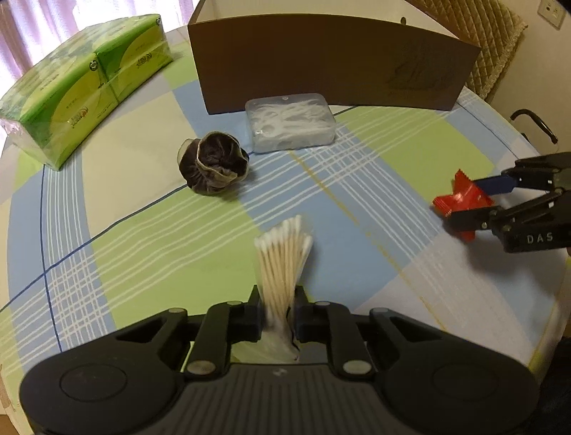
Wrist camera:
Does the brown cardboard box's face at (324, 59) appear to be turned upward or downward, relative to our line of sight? down
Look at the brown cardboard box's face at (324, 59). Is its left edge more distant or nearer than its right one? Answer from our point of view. nearer
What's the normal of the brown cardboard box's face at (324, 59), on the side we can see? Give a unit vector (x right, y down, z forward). (0.14, 0.88, -0.46)
